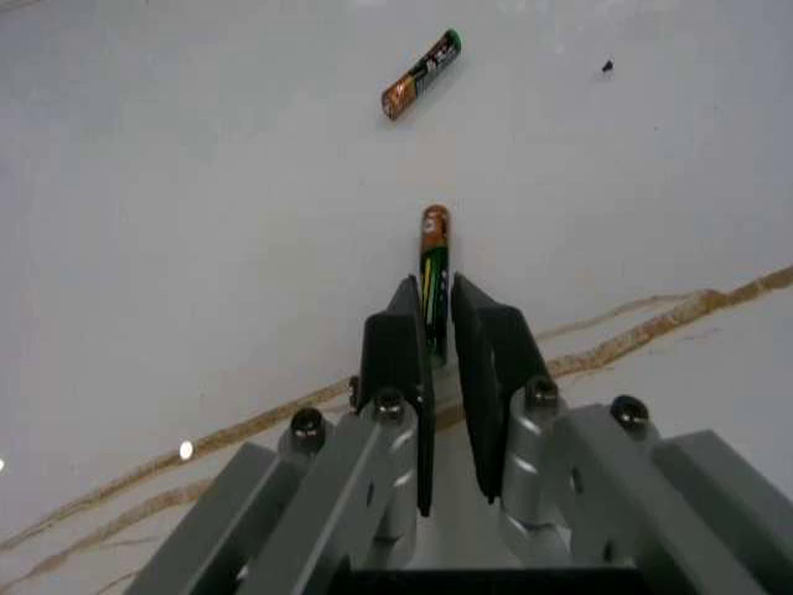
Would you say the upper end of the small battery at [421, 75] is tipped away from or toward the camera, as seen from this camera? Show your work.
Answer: Ends: upper [459, 36]; lower [385, 112]
Axis, lower to upper (right, down, forward): [0.71, -0.65, 0.26]
Result: Away from the camera.
